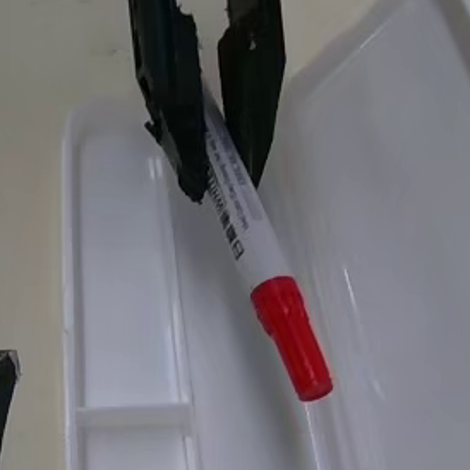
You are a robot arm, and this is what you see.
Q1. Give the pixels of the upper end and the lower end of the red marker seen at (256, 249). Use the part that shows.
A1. (195, 97) and (316, 400)

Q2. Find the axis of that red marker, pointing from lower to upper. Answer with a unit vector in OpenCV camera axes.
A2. (-0.34, -0.86, 0.38)

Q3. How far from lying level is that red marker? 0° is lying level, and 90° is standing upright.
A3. 7 deg

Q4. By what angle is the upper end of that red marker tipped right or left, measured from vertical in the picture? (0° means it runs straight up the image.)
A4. left by 22 deg

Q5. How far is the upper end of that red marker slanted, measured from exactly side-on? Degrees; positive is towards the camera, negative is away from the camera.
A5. -22

